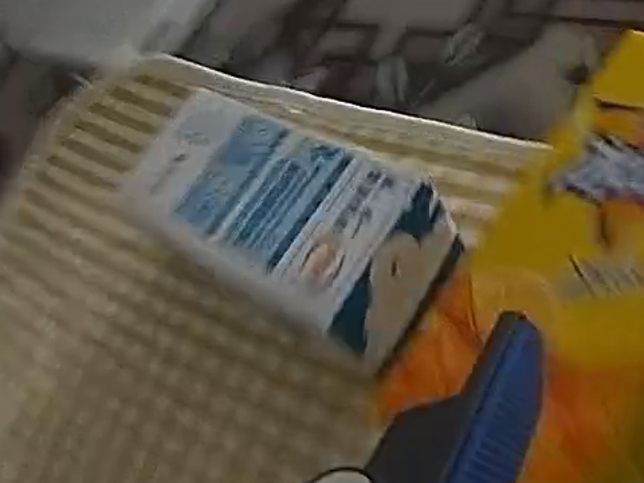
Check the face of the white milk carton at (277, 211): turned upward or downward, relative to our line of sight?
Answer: Upward.
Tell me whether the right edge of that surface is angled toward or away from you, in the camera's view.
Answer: Toward me.
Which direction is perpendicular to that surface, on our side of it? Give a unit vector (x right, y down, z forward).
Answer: (-0.46, -0.51, -0.73)
